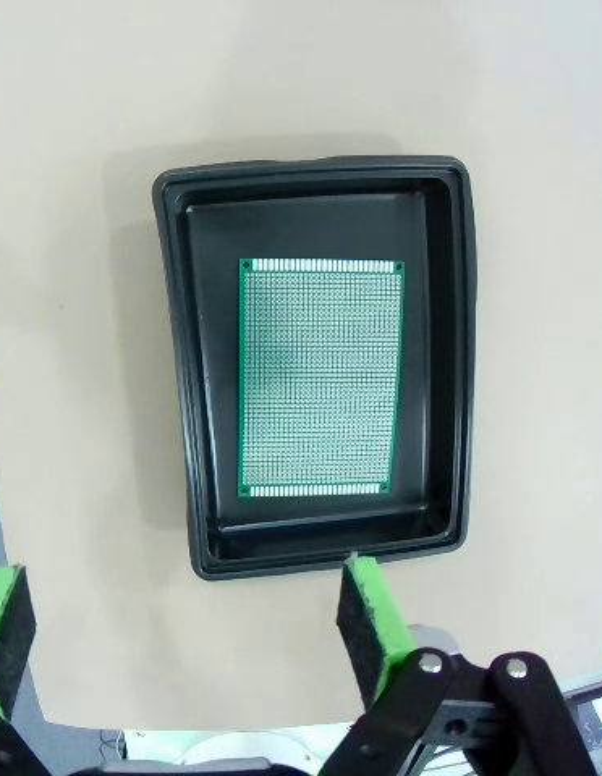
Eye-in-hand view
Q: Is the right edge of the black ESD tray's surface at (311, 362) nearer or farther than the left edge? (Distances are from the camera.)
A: Farther
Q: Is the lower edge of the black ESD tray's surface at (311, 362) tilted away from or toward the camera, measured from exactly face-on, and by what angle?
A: 13 degrees away from the camera
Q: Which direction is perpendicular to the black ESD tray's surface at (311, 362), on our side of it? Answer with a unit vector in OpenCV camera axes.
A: [0.15, 0.26, -0.95]
